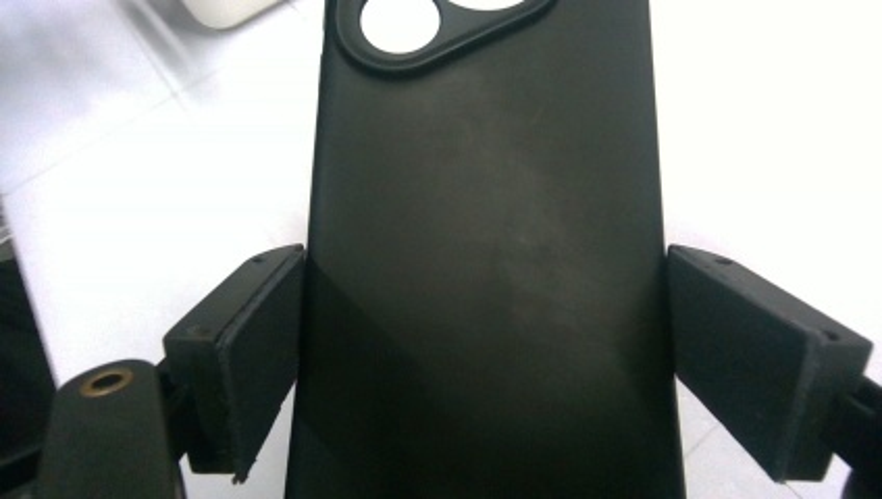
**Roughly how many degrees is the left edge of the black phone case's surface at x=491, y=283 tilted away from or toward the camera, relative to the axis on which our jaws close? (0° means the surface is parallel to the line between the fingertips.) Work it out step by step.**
Normal (right, down, forward): [-0.01, -0.15, -0.99]
Line between the fingertips: [1.00, 0.01, 0.01]
Result: 1° away from the camera

